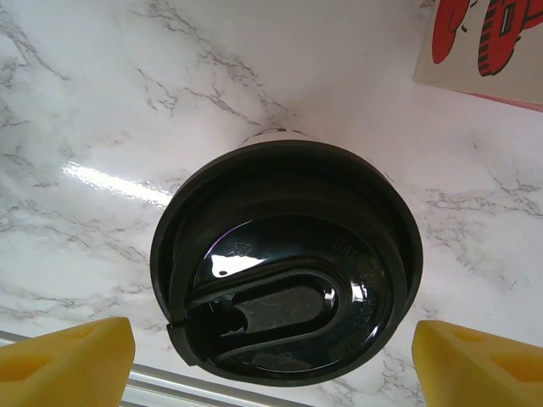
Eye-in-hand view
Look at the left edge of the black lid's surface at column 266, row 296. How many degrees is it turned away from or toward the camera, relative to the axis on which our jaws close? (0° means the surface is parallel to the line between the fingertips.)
Toward the camera by 1 degree
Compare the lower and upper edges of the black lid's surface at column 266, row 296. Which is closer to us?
The upper edge
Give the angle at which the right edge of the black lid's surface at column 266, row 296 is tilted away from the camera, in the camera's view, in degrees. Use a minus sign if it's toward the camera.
0
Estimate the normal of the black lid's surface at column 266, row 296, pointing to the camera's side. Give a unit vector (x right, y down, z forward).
(0.01, 0.34, -0.94)
